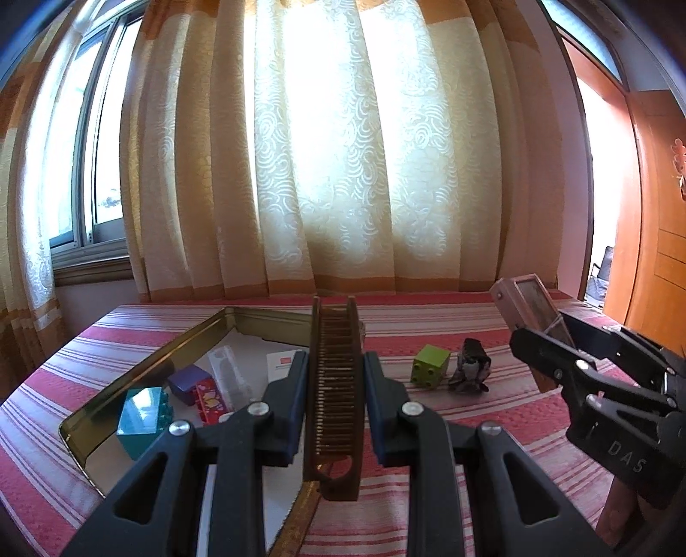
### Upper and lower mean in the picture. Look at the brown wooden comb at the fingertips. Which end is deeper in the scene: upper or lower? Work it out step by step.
Ends: lower (334, 501); upper (338, 296)
Axis, upper to lower (right, down, forward): [0.00, 0.72, -0.70]
Result: Upper.

